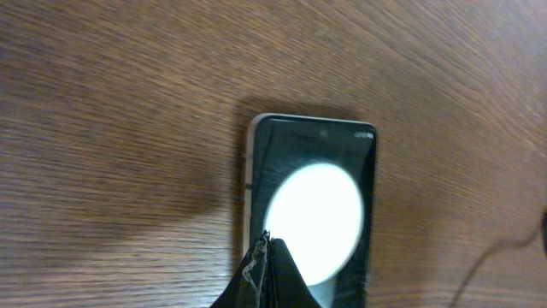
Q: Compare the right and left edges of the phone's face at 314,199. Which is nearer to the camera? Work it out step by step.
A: Normal (right, down, forward): (0.43, 0.07, -0.90)
Result: the left edge
